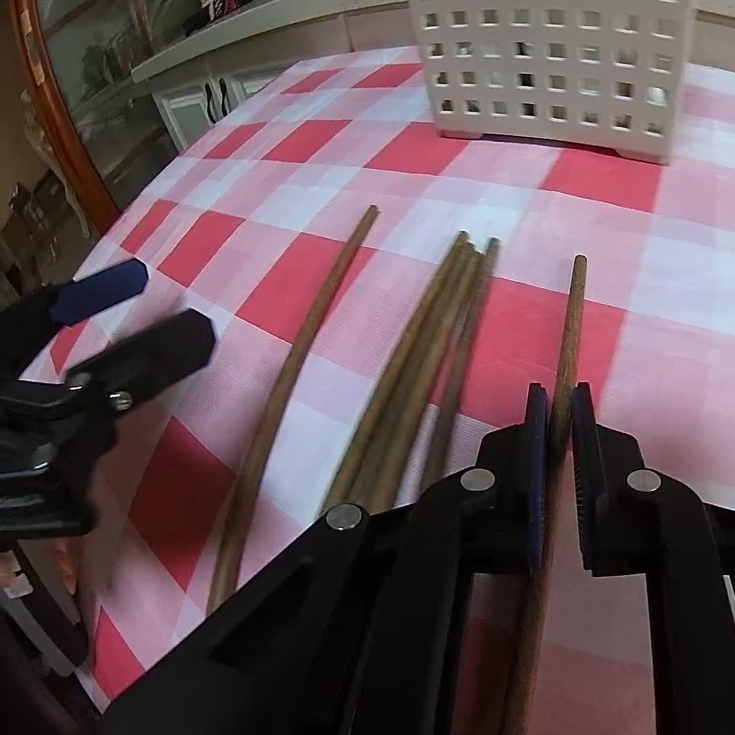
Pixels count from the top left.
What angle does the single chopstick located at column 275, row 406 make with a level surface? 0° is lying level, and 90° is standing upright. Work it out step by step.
Ends: lower column 217, row 617; upper column 375, row 206
Axis, upper to lower (right, down, forward): (-0.34, 0.86, -0.37)
Up: (-0.38, -0.50, -0.78)
Result: 0°
